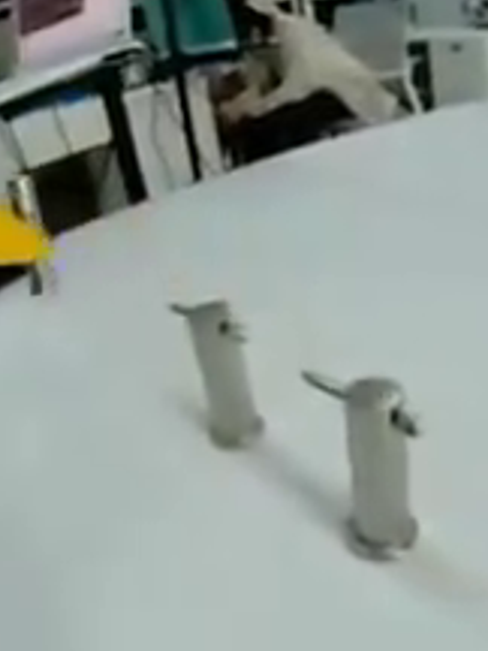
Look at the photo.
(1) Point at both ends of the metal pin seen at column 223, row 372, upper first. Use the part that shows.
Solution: column 207, row 297 and column 240, row 447
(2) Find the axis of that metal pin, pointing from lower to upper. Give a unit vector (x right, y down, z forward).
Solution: (-0.17, -0.88, -0.45)
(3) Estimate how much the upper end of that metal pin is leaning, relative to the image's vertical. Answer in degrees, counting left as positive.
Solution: 12
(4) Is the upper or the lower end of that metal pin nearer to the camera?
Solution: the upper end
